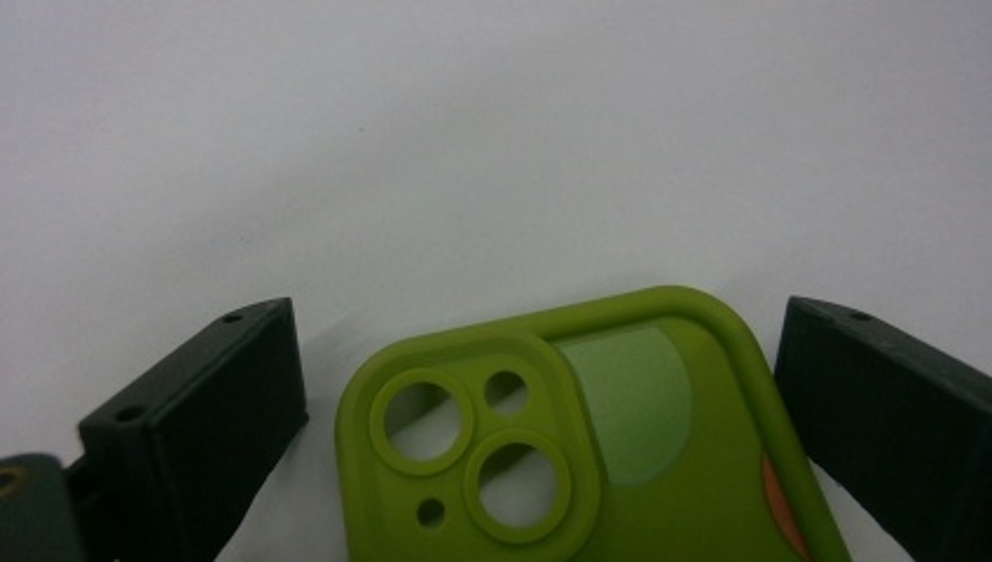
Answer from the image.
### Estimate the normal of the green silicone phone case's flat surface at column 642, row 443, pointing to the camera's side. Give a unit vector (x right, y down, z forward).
[0.05, -0.38, -0.93]

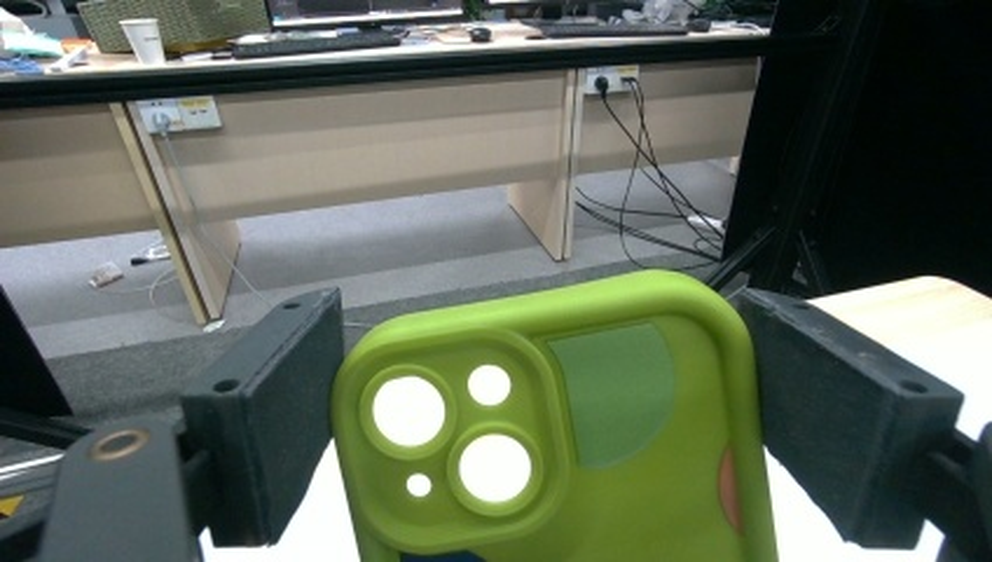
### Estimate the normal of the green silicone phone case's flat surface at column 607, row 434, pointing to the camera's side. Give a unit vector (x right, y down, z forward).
[0.01, 0.08, -1.00]

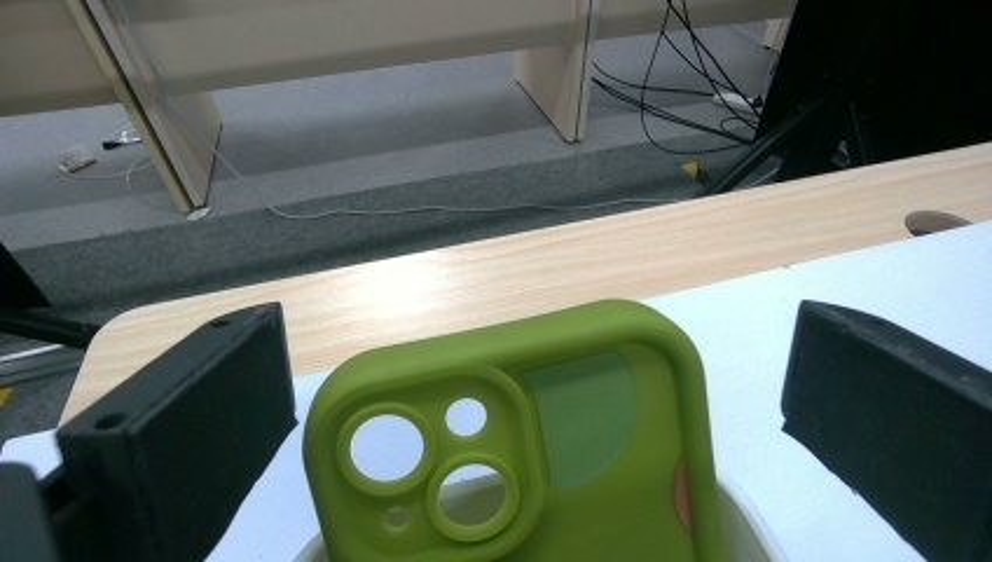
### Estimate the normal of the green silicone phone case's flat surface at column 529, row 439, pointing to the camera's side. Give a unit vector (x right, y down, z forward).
[0.14, 0.13, -0.98]

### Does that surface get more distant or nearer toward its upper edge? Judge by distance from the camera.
Nearer

